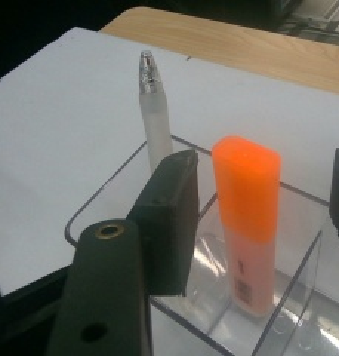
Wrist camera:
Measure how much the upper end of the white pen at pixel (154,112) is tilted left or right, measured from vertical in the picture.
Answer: 8 degrees left
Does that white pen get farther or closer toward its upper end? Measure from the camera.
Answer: closer
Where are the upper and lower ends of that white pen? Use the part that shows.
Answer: (145,51) and (163,170)
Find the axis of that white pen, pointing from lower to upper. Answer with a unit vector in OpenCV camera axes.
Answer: [-0.12, -0.88, -0.46]
